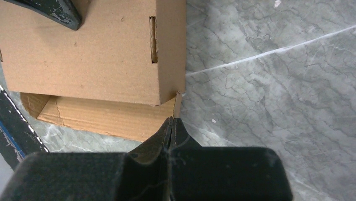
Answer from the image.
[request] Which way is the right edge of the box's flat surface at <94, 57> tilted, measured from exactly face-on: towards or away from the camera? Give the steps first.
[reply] Normal (right, down, forward): [-0.38, 0.23, -0.90]
Result: towards
